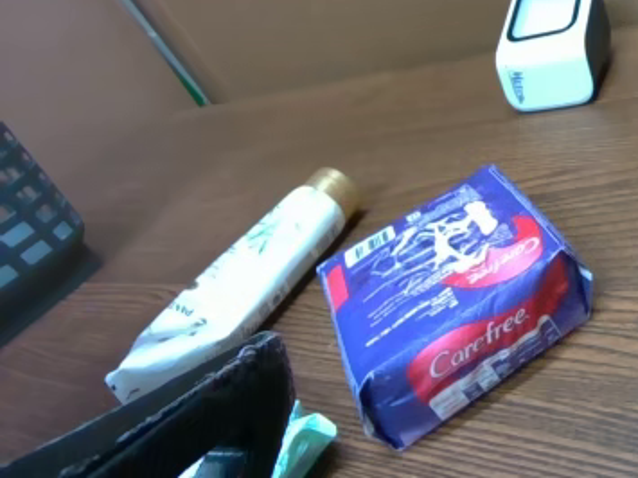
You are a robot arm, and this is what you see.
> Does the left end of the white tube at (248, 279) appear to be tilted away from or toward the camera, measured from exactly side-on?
toward
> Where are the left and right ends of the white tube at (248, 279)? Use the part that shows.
(121, 402) and (350, 181)
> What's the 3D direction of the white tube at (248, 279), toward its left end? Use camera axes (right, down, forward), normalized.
x=-0.60, y=0.65, z=-0.45
